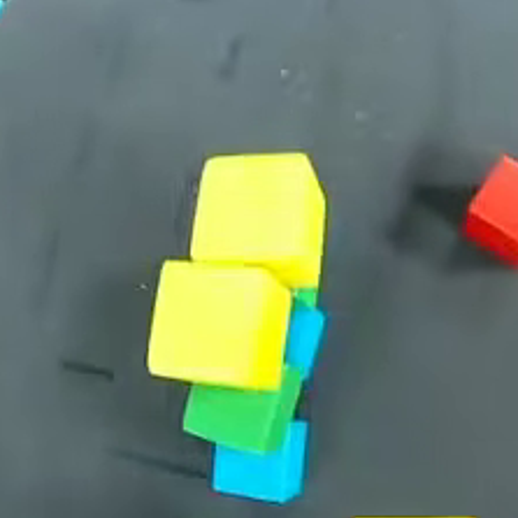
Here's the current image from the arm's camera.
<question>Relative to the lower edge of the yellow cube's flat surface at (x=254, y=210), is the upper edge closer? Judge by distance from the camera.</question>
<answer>nope</answer>
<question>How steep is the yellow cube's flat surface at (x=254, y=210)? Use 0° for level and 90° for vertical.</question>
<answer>2 degrees</answer>
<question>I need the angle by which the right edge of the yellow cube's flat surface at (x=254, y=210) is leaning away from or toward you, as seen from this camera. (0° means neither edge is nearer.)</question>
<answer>toward me by 18 degrees</answer>
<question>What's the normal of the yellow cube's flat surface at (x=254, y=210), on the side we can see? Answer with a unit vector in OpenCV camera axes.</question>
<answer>(-0.28, -0.27, -0.92)</answer>
